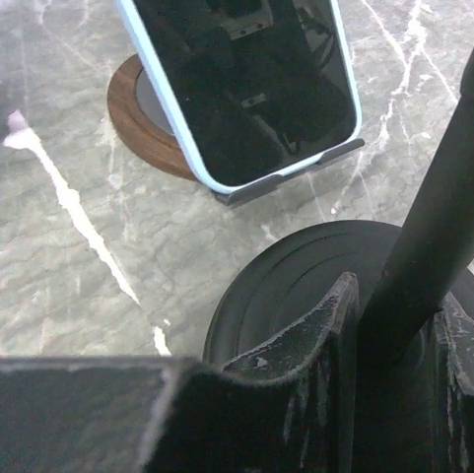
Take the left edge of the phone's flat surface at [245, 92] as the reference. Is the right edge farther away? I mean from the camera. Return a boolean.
True
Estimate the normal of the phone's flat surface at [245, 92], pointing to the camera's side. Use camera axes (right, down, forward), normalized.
[0.37, 0.27, -0.89]
